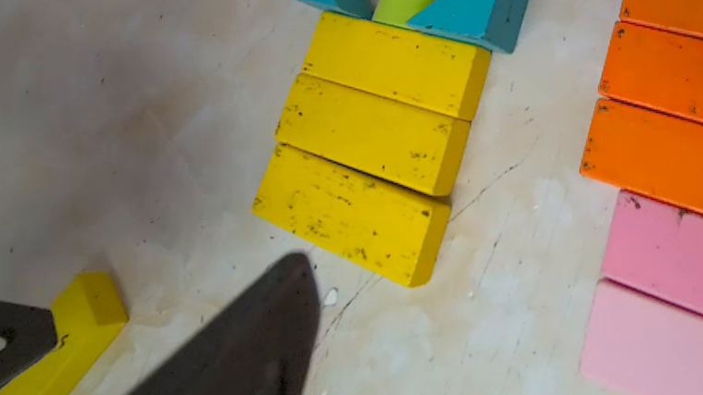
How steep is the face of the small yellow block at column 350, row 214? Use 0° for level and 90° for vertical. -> 0°
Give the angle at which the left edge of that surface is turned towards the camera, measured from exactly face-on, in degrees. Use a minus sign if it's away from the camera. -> -37
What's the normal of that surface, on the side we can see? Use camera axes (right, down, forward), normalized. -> (-0.60, -0.07, -0.80)
